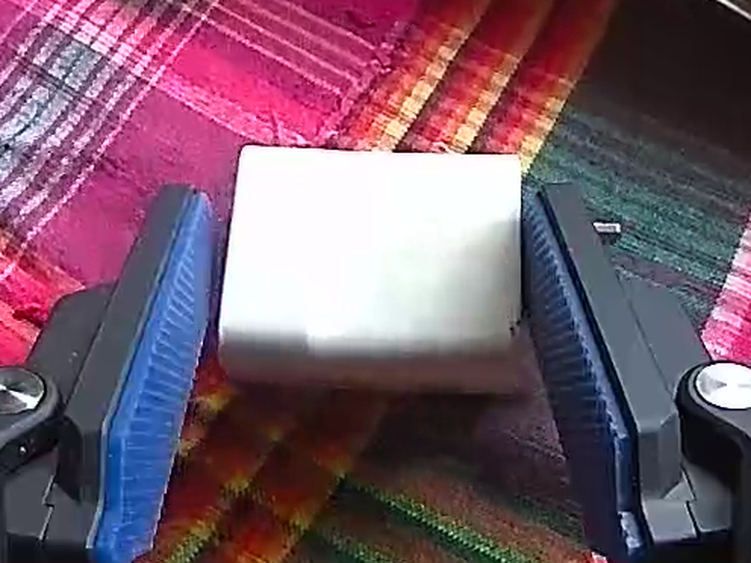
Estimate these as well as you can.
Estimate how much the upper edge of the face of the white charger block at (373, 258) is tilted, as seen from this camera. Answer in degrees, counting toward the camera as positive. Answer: -19
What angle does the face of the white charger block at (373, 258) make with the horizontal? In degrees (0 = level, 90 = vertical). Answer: 4 degrees
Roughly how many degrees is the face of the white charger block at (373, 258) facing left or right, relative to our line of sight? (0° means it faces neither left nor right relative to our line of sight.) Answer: right by 1 degree
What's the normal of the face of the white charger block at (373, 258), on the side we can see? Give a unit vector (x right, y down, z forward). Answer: [0.01, -0.31, -0.95]
